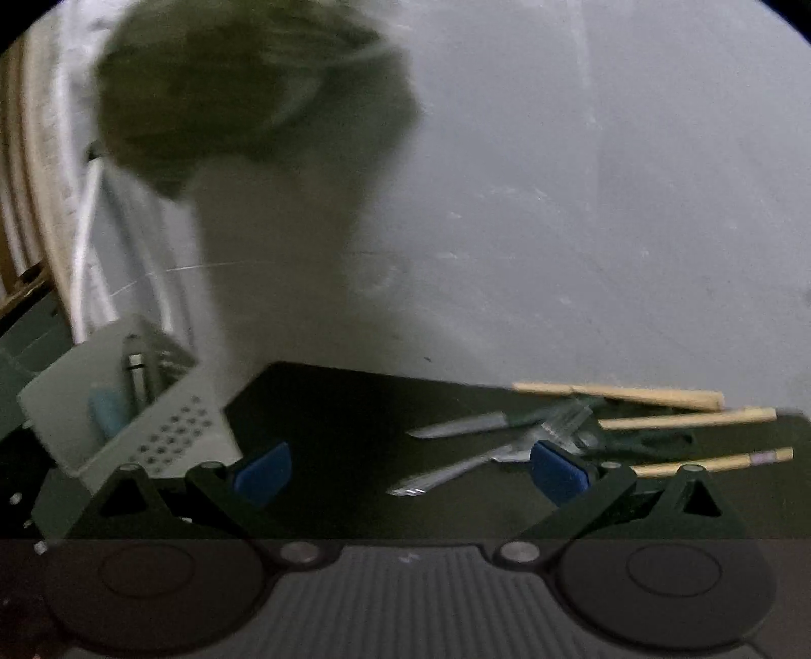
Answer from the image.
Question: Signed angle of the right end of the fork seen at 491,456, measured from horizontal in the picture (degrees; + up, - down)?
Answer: 22

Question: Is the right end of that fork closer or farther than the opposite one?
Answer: farther

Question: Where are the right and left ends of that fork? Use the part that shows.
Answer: 592,411 and 388,494

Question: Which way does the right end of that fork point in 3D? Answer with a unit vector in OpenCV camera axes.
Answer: x=0.94, y=-0.28, z=0.18

